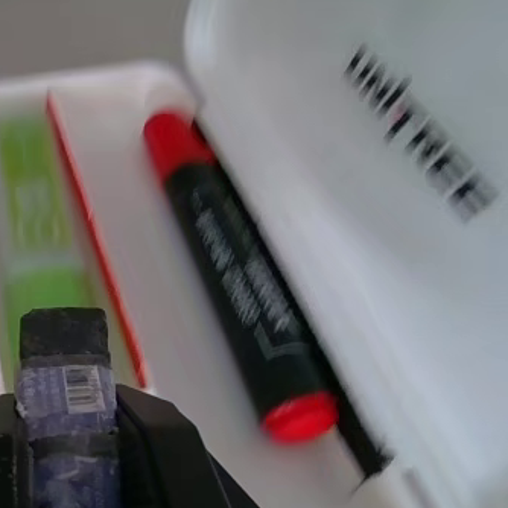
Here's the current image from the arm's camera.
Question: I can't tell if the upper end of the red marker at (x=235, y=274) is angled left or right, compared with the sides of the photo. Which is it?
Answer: left

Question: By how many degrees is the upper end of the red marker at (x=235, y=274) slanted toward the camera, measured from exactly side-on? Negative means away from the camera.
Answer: -37

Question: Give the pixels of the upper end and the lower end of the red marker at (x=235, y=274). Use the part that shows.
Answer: (x=163, y=110) and (x=306, y=440)

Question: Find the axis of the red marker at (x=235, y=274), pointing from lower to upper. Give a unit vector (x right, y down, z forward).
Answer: x=-0.35, y=-0.75, z=0.57

